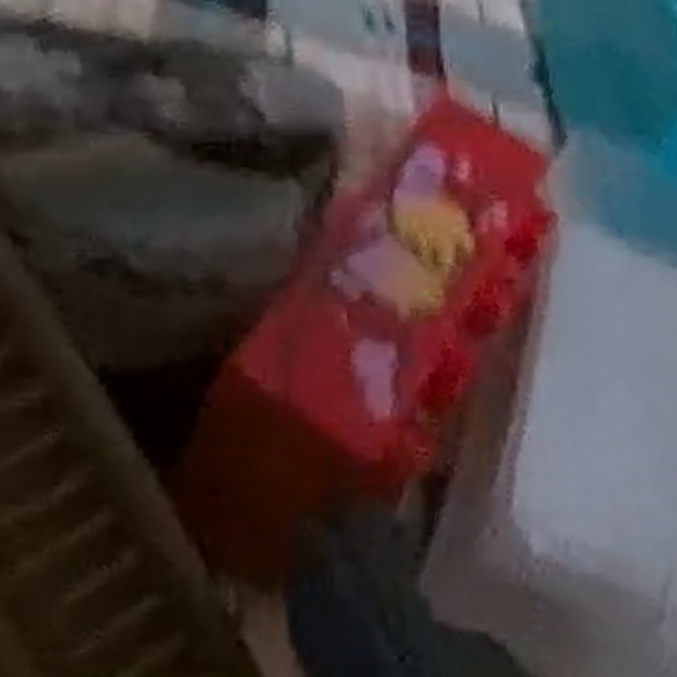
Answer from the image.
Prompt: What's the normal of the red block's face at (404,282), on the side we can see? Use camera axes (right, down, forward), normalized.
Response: (0.39, -0.55, -0.73)

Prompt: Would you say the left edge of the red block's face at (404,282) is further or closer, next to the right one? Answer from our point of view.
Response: closer

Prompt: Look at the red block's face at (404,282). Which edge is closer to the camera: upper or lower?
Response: lower

